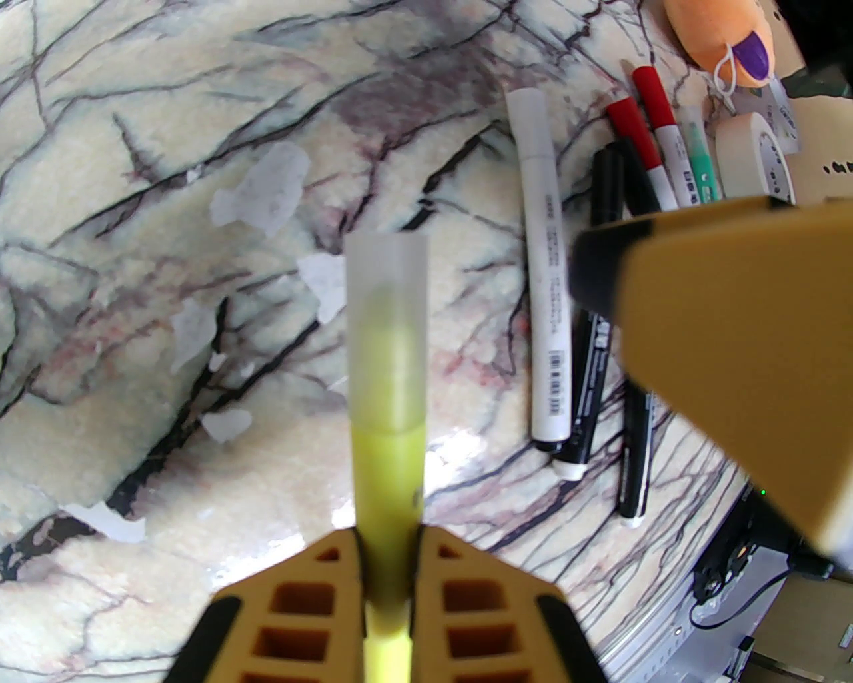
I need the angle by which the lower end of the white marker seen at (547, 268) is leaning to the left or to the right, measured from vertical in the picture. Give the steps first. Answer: Ends: lower (548, 451); upper (525, 88)
Result: Right by 4 deg.
